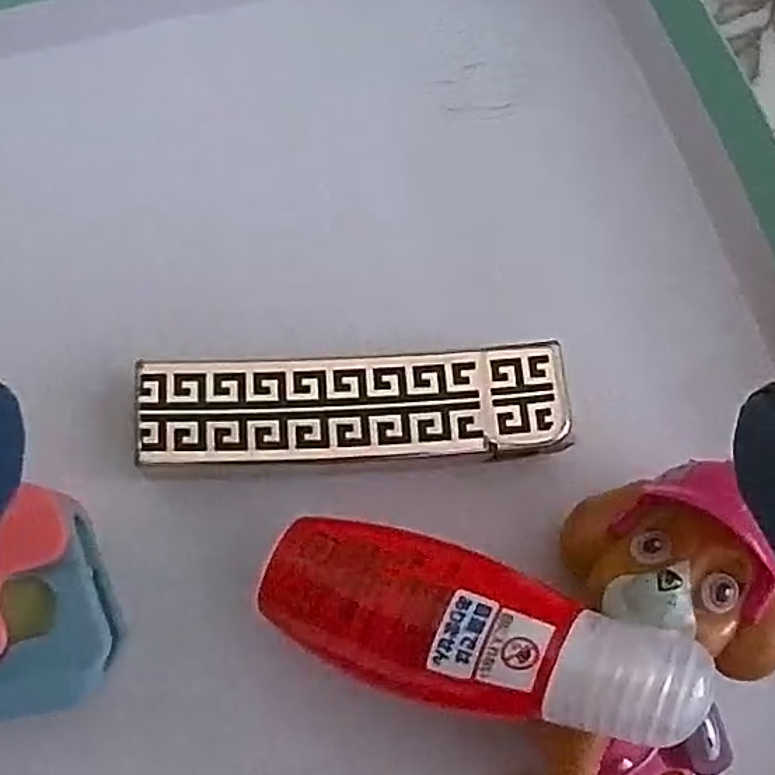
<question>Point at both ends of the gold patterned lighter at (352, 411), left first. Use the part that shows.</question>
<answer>(132, 416) and (571, 393)</answer>
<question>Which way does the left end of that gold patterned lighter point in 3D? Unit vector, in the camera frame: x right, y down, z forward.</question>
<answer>x=-0.99, y=0.06, z=-0.10</answer>
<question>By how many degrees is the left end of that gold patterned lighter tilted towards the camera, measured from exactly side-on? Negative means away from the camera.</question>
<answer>3</answer>
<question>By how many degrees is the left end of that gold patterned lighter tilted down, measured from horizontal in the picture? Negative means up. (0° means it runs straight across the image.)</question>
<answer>3</answer>
